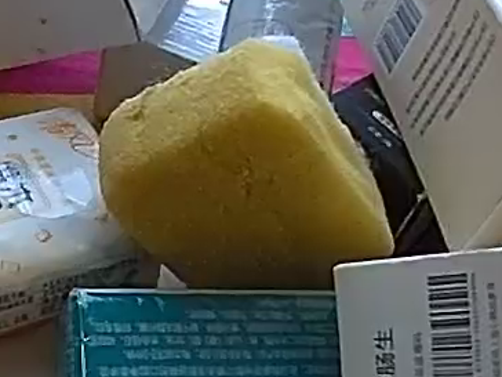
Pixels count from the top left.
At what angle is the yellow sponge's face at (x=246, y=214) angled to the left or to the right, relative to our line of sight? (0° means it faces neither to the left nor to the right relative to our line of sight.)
11° right

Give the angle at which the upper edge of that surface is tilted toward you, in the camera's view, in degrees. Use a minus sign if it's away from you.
46

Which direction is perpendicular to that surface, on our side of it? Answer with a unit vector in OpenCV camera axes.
(0.14, 0.69, -0.71)

